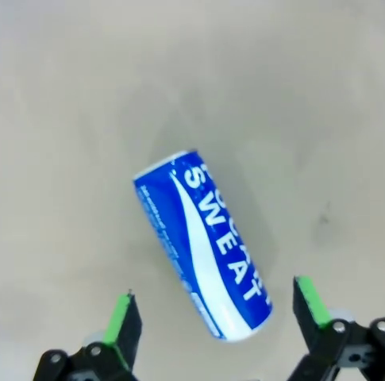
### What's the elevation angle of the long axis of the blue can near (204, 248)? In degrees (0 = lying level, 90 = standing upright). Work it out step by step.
Ends: upper (162, 160); lower (249, 335)
Axis, lower to upper (right, down, forward): x=-0.43, y=-0.90, z=-0.02
Up: x=0.08, y=0.01, z=-1.00
Result: 1 degree

